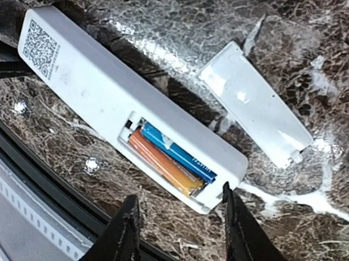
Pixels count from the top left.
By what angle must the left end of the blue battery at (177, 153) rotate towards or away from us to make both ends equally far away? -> Turn it towards us by 2°
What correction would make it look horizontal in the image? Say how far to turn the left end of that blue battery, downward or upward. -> Turn it down by 37°
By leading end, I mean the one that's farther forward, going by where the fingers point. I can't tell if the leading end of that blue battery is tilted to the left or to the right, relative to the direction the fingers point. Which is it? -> Left
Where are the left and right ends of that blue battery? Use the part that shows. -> (142, 126) and (213, 180)
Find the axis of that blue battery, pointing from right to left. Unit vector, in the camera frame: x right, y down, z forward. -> (-0.79, -0.61, 0.09)
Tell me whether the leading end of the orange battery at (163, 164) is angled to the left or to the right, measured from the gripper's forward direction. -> Left
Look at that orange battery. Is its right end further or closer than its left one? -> Closer
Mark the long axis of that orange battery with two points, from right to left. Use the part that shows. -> (197, 192) and (130, 135)
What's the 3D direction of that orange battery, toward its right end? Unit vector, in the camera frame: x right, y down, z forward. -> (0.75, 0.63, -0.20)
